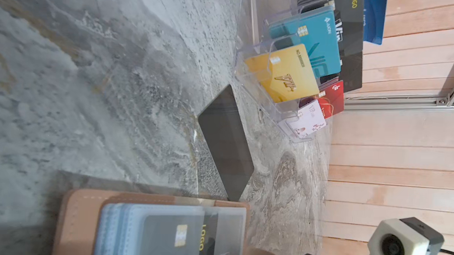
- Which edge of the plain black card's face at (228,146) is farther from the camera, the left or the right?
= the right edge
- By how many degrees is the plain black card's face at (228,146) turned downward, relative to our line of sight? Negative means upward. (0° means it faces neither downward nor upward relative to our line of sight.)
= 3
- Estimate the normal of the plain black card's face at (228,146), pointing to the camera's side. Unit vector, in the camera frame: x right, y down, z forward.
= x=0.86, y=0.00, z=-0.51
